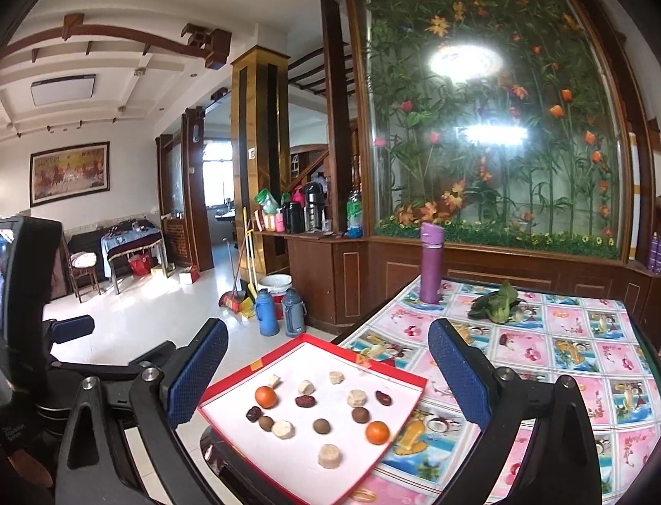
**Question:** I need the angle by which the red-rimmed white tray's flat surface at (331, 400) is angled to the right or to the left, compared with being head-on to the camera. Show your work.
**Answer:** Normal (right, down, forward): (-0.03, -0.97, -0.25)
Result: 2° left.

